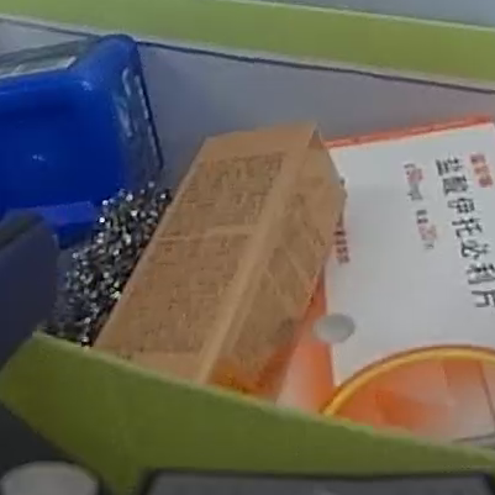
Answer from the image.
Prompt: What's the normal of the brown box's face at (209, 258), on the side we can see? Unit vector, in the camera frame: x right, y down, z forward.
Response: (-0.30, -0.71, -0.64)

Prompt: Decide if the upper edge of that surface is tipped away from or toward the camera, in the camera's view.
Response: away from the camera

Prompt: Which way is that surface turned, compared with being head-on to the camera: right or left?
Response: left

